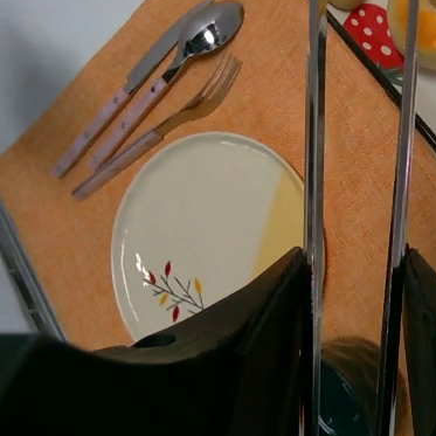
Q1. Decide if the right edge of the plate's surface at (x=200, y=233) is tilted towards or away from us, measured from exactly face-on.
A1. towards

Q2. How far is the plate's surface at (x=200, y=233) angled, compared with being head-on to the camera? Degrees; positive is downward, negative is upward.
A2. -1

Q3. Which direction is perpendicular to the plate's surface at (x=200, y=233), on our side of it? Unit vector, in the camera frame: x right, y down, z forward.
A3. x=-0.60, y=-0.04, z=-0.80

